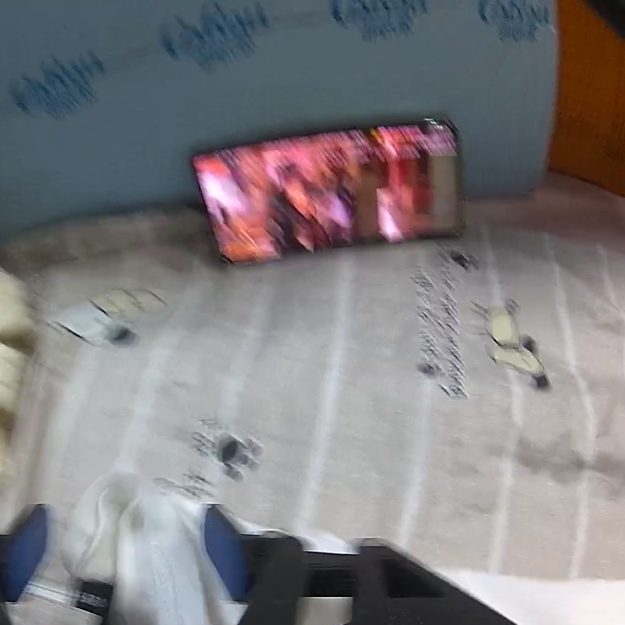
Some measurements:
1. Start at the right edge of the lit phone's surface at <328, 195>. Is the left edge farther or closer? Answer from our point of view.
Closer
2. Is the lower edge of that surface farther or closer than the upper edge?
Farther
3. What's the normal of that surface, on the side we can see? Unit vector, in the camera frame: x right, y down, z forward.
x=0.11, y=0.48, z=-0.87
